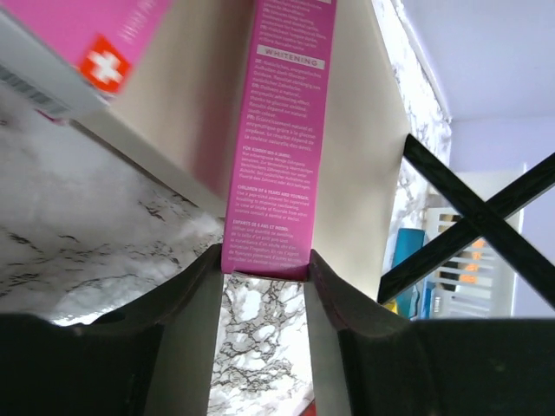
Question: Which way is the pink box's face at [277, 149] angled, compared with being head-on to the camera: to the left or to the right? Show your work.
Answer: Normal (right, down, forward): [0.25, -0.10, -0.96]
Result: To the right

